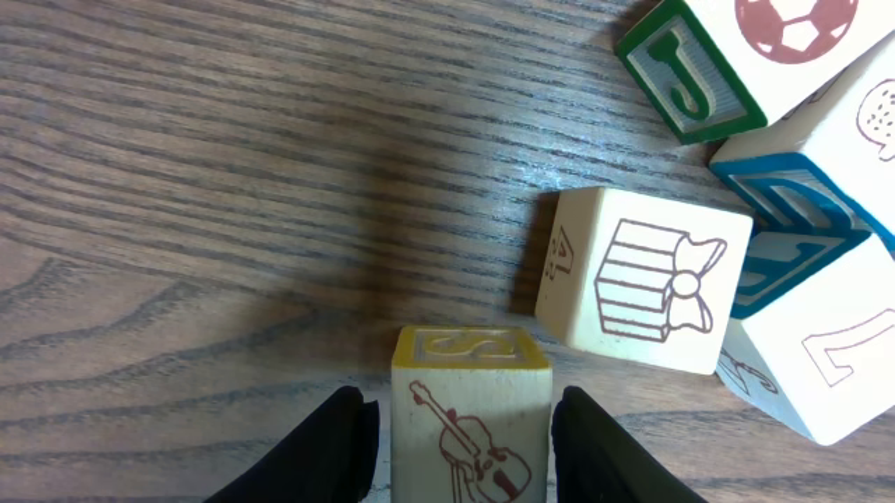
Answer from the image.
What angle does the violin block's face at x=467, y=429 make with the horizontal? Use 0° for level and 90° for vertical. 3 degrees
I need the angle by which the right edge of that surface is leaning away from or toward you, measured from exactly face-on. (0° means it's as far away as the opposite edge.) 5 degrees away
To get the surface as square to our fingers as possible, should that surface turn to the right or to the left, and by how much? Turn it 2 degrees left
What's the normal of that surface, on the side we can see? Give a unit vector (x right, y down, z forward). [0.04, 0.04, -1.00]
